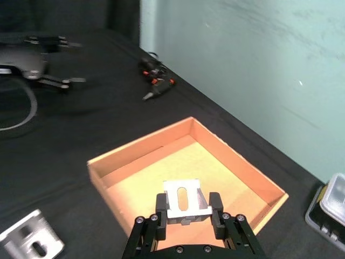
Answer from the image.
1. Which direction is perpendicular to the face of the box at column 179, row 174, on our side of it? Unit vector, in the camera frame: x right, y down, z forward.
(0.18, -0.73, -0.66)
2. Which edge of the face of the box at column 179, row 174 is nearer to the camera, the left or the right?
the left edge
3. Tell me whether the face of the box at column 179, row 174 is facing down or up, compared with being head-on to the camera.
up
